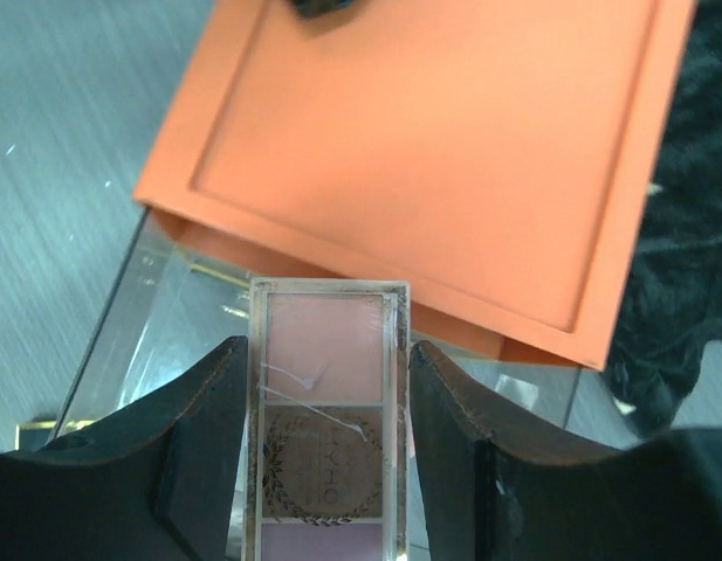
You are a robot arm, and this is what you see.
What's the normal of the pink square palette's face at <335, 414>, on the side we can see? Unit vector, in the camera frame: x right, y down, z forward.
x=0.17, y=-0.02, z=-0.98
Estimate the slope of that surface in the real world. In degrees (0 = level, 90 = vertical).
6 degrees
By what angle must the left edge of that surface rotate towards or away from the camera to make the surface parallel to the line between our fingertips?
Turn it away from the camera by 7 degrees
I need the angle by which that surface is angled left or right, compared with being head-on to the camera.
Right by 7 degrees
